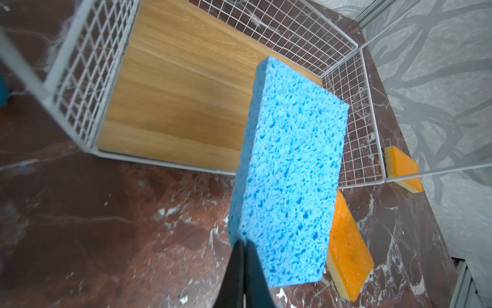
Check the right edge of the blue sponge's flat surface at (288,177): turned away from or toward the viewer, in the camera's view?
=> Away from the viewer
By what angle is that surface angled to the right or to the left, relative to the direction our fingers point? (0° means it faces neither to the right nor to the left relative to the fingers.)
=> 28 deg to the right
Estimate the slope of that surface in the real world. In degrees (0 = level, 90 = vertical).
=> 14 deg
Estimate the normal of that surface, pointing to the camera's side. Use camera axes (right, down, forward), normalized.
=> x=0.45, y=-0.01, z=-0.90
